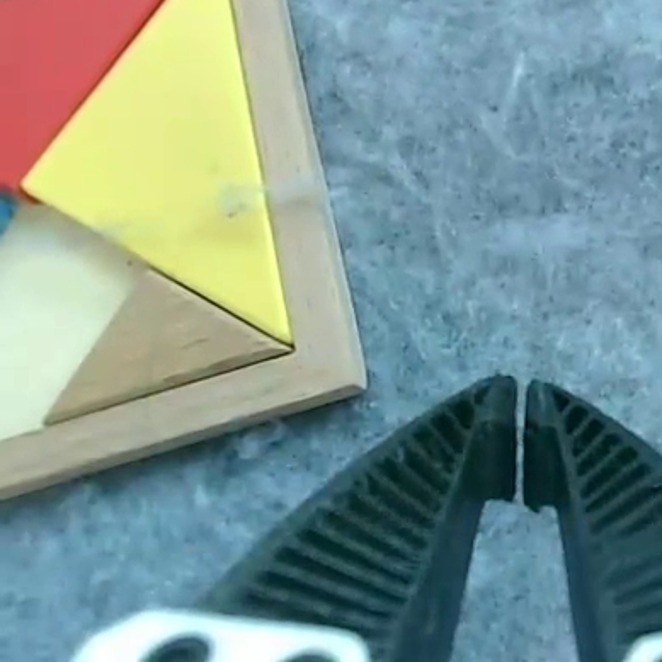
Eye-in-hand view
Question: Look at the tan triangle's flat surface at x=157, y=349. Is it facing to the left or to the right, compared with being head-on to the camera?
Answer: Left.

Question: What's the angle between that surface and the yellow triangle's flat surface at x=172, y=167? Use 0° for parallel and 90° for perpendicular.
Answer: 2°.

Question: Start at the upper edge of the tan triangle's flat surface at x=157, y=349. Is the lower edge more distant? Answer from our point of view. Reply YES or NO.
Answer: NO

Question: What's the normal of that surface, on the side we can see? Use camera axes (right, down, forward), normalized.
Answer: (-0.33, -0.17, -0.93)

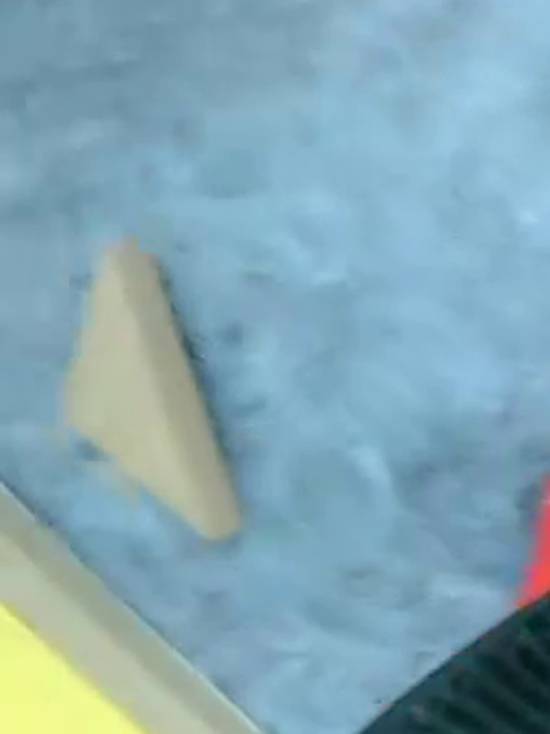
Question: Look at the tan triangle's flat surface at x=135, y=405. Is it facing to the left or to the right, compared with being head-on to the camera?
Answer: Left.

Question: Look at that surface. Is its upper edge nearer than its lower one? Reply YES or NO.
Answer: YES

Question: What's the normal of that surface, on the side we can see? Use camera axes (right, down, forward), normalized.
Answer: (-0.62, 0.28, -0.73)

